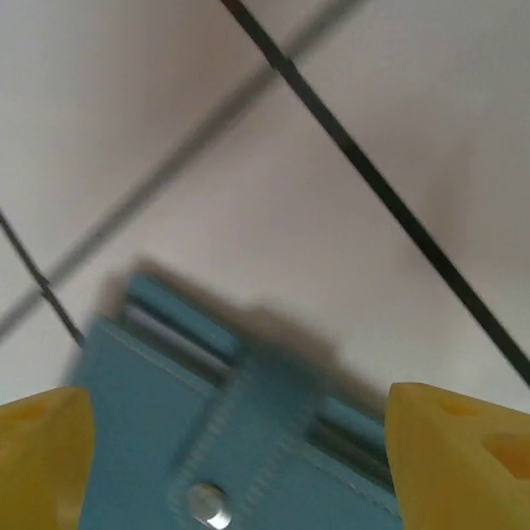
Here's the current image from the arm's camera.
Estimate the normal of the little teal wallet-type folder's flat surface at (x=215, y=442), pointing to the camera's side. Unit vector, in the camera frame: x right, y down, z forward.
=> [-0.31, 0.12, -0.94]
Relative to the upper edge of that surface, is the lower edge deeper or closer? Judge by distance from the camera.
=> deeper
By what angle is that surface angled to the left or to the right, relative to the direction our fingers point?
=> left by 23 degrees
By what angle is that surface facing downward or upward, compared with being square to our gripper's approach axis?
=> up by 24 degrees
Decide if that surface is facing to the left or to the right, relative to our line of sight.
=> left
